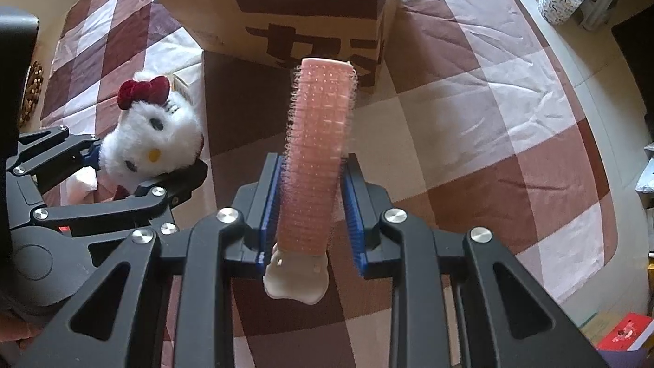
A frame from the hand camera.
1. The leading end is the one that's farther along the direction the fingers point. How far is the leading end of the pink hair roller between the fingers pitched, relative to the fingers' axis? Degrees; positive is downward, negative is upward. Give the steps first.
Ends: upper (330, 59); lower (290, 301)
Axis, lower to upper (right, down, forward): x=0.16, y=-0.96, z=-0.23
Fingers: x=-0.06, y=-0.57, z=0.82
Result: -69
